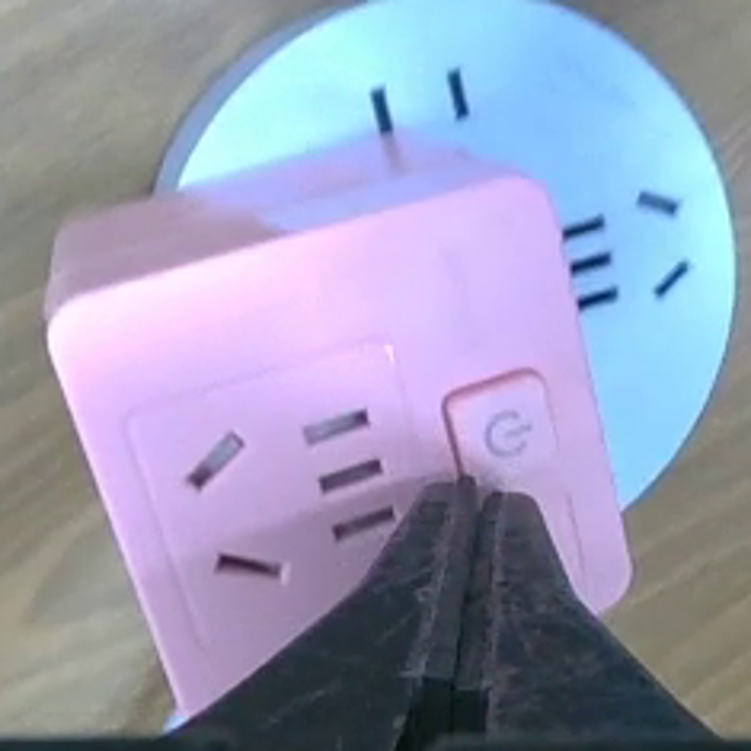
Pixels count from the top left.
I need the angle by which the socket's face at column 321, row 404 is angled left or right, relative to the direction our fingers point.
23° right
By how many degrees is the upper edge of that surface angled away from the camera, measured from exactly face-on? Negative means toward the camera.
-16
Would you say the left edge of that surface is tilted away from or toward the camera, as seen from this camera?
Toward
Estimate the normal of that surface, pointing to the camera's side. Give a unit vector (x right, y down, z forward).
(0.21, 0.25, -0.94)
